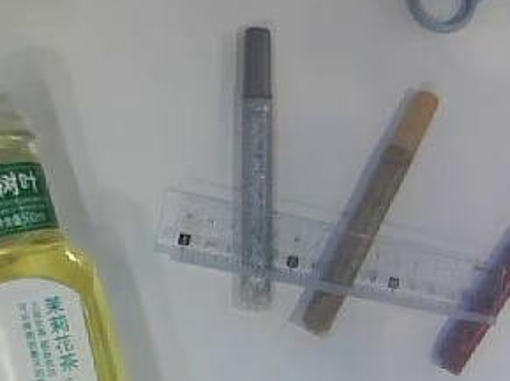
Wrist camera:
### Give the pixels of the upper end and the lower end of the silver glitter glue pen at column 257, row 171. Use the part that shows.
column 258, row 28 and column 256, row 307

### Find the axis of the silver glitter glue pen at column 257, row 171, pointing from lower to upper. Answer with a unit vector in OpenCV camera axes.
[0.01, -0.99, 0.16]

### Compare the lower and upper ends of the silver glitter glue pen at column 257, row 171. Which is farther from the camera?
The upper end.

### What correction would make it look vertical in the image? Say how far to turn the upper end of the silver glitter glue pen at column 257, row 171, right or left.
0 degrees.

